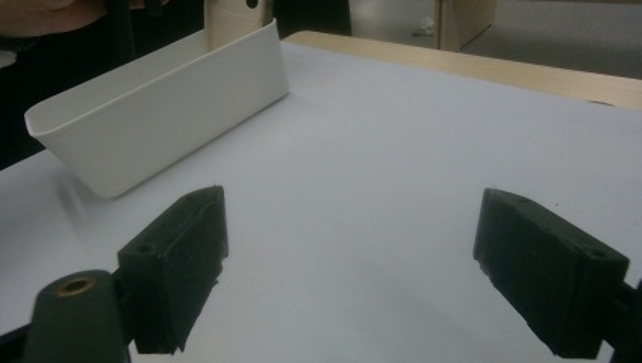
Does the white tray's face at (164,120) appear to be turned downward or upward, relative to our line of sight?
down

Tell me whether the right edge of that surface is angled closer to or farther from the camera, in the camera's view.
farther

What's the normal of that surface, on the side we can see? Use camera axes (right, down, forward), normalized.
x=0.65, y=0.44, z=-0.62

